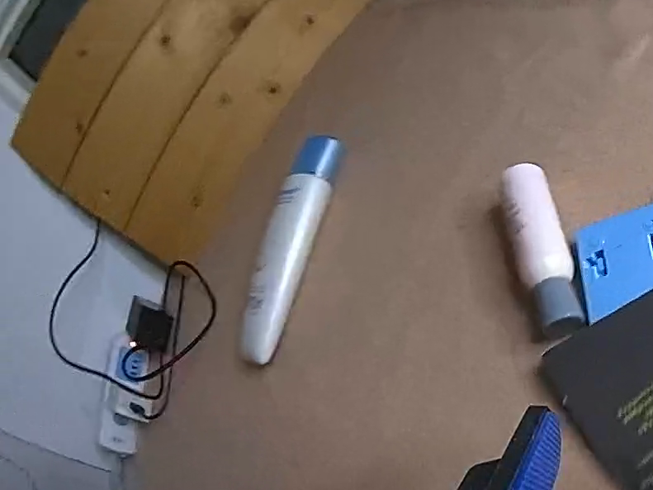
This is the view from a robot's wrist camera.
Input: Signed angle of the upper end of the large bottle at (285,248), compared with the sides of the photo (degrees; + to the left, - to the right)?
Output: -18
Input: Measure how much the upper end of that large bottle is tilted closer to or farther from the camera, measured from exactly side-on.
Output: 12° farther
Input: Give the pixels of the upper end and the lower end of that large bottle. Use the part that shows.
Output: (329,135) and (254,364)
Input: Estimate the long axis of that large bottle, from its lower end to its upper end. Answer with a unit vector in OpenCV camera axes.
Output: [0.31, -0.92, 0.23]
